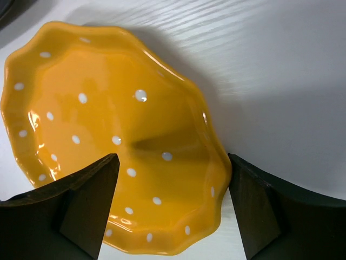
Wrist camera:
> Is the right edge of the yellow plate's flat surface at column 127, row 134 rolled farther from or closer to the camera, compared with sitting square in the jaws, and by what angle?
19° closer
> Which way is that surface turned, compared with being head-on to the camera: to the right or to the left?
left
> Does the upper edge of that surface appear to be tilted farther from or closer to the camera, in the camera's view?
closer
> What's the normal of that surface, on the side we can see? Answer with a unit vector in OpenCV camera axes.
x=-0.34, y=0.36, z=-0.87
